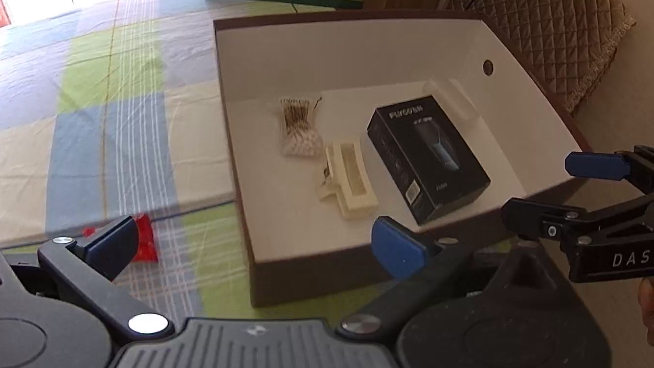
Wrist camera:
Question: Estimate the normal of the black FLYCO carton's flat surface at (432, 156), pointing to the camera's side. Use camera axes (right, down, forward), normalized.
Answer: x=0.14, y=-0.51, z=-0.85

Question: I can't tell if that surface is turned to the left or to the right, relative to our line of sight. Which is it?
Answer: right

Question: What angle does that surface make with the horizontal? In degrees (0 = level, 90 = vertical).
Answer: 1 degree

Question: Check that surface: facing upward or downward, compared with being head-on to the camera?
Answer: up

